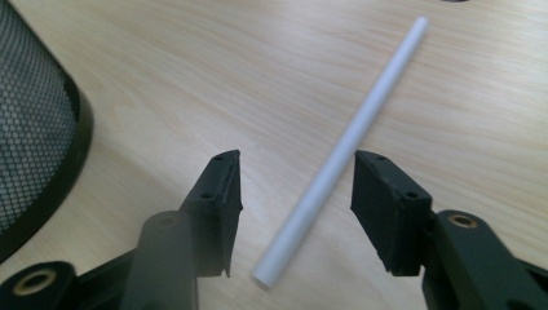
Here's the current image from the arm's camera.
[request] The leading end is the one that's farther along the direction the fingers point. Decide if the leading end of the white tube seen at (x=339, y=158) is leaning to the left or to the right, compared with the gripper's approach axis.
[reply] To the right
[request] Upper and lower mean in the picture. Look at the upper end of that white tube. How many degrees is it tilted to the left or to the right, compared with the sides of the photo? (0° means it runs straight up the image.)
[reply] To the right by 32°
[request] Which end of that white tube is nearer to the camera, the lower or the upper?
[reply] The lower end
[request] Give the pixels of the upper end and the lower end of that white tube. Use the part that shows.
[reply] (x=425, y=17) and (x=261, y=284)
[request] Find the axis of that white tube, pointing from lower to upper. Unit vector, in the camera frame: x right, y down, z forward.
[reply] [0.55, -0.75, 0.37]
